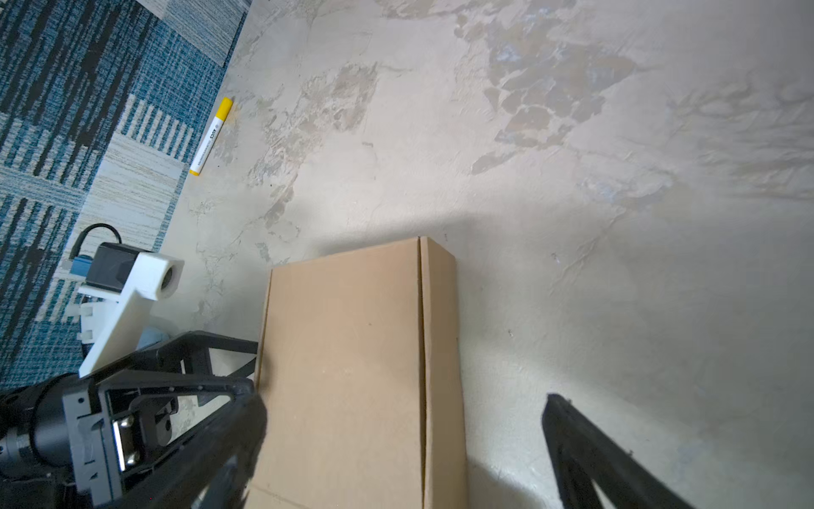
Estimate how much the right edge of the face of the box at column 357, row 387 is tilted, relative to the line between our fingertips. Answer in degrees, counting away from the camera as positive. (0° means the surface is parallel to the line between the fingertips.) -31
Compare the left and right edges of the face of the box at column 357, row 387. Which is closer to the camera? the right edge
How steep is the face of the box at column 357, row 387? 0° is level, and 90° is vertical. 0°
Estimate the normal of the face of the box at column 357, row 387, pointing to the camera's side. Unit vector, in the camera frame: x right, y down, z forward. (-0.50, -0.24, -0.83)
